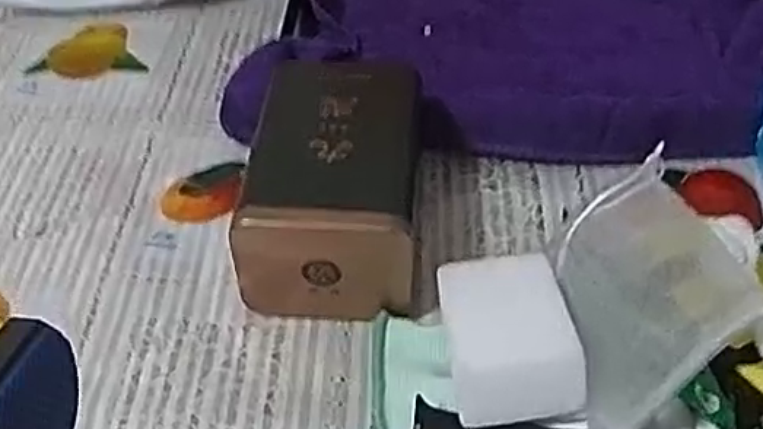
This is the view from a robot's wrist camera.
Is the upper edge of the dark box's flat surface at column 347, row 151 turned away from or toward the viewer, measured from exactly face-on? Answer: away from the viewer
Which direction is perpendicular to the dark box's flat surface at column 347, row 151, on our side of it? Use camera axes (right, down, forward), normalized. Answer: (-0.03, -0.70, -0.71)
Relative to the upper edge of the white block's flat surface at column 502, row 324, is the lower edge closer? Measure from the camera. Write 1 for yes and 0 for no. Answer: 1
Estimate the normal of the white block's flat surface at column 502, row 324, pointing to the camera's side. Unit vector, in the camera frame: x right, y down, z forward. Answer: (-0.18, -0.77, -0.61)
